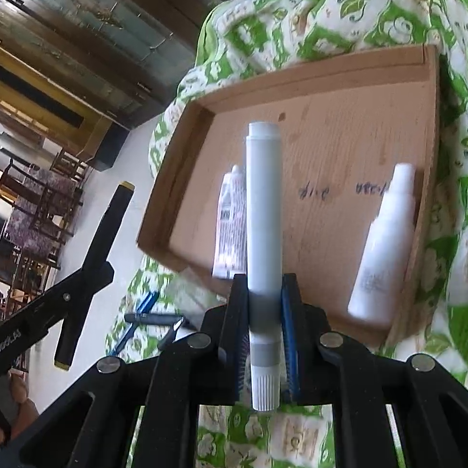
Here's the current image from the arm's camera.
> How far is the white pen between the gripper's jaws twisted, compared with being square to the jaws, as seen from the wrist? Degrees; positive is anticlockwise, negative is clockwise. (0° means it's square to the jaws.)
1
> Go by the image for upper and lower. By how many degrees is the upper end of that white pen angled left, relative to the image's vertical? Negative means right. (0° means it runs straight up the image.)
0
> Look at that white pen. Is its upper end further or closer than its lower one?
closer
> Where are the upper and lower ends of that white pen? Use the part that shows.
263,121 and 265,411
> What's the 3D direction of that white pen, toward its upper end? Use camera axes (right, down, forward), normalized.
(-0.02, -0.98, -0.18)
